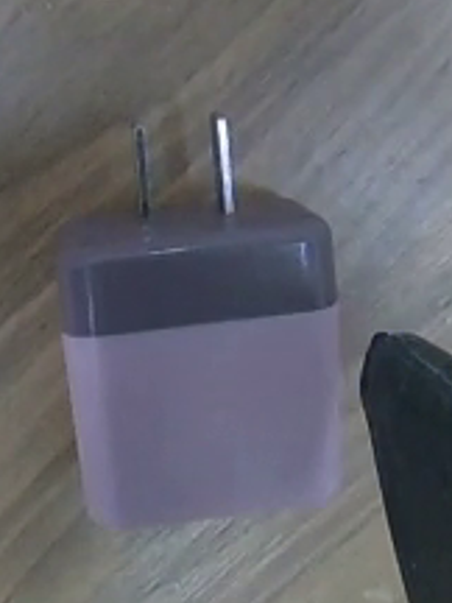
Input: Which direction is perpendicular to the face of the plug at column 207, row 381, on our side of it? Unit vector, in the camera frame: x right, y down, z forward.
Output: x=0.18, y=0.24, z=-0.95
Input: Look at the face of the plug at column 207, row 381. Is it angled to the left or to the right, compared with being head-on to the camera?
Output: Right.
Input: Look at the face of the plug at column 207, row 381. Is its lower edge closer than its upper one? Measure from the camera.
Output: No.
